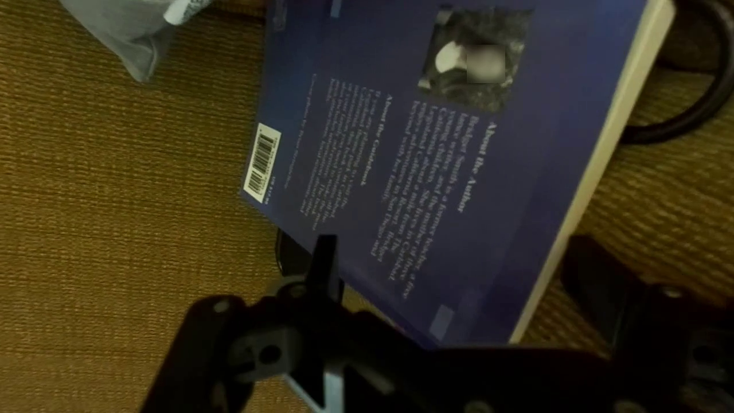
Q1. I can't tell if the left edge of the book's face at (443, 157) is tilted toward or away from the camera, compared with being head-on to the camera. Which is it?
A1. away

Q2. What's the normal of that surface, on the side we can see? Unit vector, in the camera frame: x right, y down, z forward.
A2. x=-0.71, y=-0.07, z=-0.70

